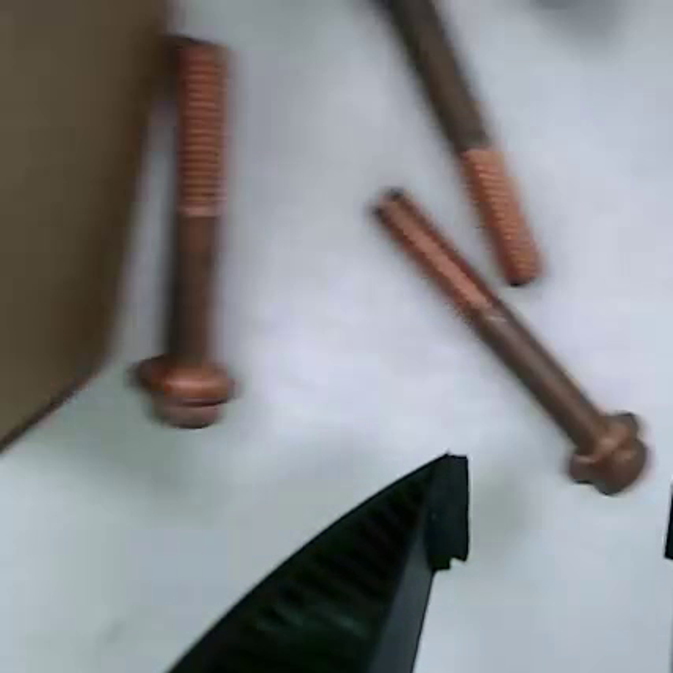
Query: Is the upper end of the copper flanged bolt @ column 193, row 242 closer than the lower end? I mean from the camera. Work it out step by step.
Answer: Ends: upper column 205, row 43; lower column 183, row 427
Axis, lower to upper (right, down, forward): [0.13, -0.92, -0.37]
Result: Yes.
